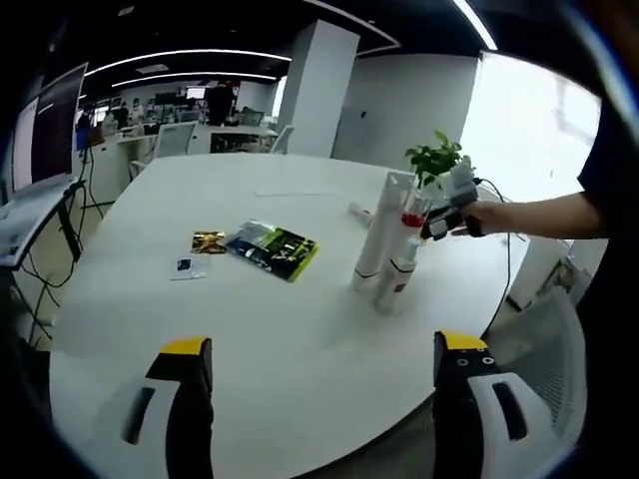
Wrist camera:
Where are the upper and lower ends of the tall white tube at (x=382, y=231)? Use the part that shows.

(x=402, y=170) and (x=359, y=290)

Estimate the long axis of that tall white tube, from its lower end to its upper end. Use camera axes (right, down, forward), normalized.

[0.16, -0.83, -0.53]

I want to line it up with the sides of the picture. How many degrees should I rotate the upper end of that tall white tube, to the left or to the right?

turn it to the left by 20°

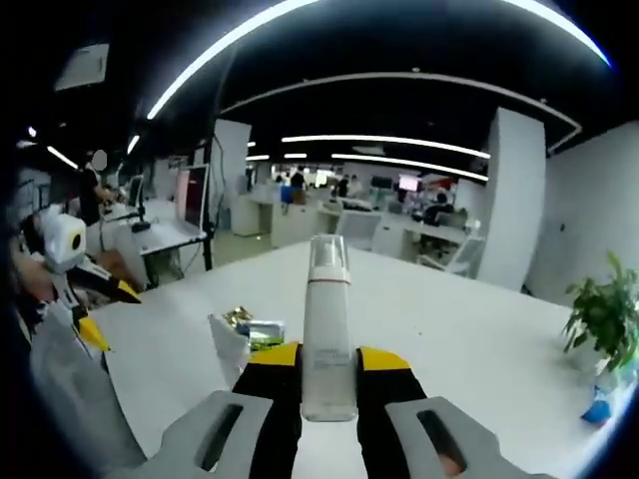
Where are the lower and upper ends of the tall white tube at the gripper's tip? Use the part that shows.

(x=328, y=421) and (x=328, y=235)

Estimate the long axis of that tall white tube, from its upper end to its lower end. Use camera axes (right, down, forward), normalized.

[-0.03, 0.67, -0.75]

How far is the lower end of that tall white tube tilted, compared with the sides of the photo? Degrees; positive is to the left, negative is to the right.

0

